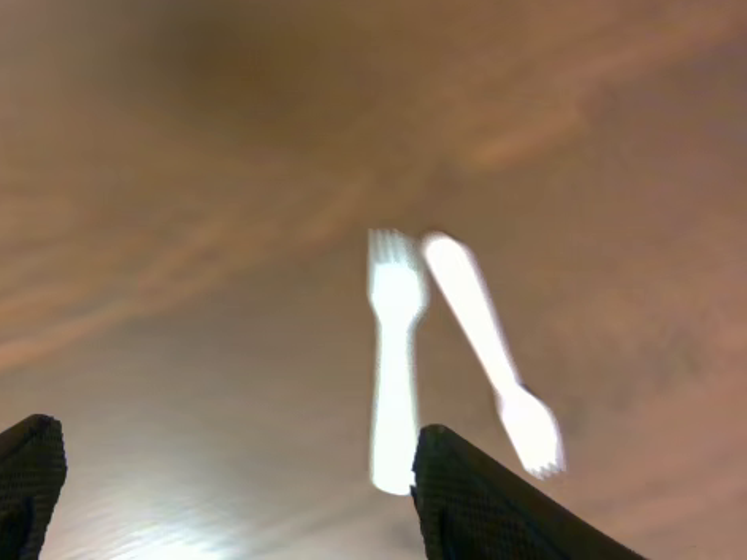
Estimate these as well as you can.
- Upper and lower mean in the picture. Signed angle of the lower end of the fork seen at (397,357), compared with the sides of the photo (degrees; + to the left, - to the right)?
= 2
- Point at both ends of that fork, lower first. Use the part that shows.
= (393,493) and (400,230)
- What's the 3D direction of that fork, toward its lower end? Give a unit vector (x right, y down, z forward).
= x=-0.03, y=1.00, z=-0.07
